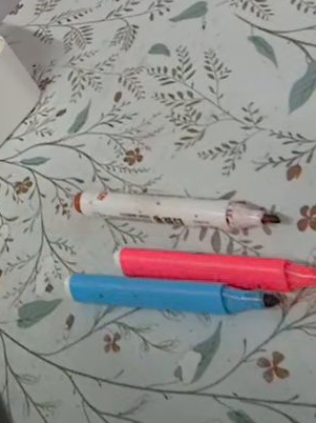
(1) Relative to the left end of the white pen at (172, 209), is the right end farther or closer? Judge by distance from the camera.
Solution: closer
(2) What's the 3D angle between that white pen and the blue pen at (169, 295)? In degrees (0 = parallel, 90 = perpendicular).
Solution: 6 degrees
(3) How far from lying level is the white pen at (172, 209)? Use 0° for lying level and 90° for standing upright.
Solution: 1 degree
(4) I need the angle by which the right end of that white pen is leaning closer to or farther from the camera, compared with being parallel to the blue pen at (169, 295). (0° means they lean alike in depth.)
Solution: 3 degrees closer
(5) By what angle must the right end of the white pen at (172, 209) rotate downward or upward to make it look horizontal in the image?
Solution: turn it 5 degrees up
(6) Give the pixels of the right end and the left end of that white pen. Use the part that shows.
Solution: (279, 219) and (74, 200)
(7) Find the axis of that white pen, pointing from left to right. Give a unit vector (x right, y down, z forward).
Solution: [0.86, 0.04, -0.52]
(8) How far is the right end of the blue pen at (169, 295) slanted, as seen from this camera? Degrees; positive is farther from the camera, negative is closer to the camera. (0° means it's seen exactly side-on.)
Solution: -28
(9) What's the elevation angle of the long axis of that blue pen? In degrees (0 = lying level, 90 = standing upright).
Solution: 1 degree
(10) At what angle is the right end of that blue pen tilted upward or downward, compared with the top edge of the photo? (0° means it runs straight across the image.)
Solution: 4 degrees down
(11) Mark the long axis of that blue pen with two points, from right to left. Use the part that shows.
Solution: (279, 304) and (69, 288)
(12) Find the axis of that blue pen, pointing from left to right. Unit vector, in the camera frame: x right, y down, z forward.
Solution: [0.88, -0.05, -0.47]
